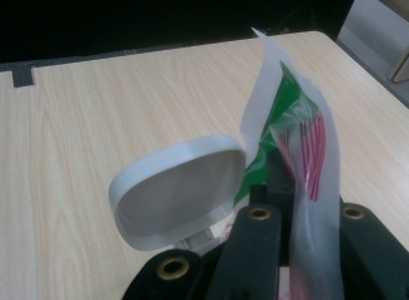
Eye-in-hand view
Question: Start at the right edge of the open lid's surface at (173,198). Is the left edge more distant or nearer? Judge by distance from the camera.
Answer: nearer

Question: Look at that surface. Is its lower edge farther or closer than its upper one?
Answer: farther

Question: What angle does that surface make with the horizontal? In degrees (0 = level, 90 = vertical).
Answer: 89 degrees

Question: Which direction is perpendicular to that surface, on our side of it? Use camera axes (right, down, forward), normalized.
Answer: (0.43, 0.72, -0.55)

